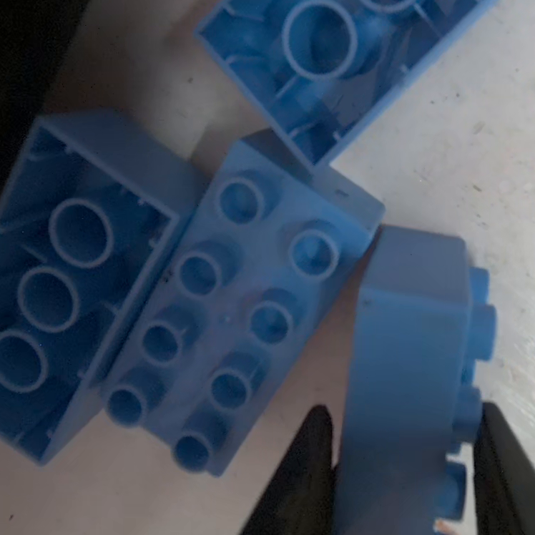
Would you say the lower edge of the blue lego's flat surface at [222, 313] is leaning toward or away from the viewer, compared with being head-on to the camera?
Away from the viewer.
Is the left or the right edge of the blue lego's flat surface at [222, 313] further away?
The left edge.
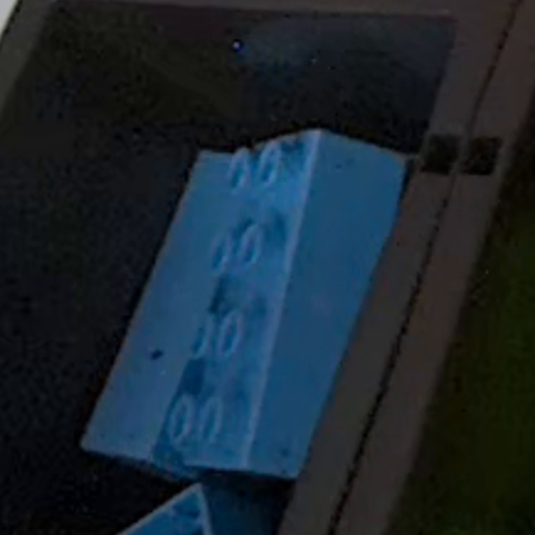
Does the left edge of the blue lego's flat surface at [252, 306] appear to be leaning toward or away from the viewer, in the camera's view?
Away from the viewer.
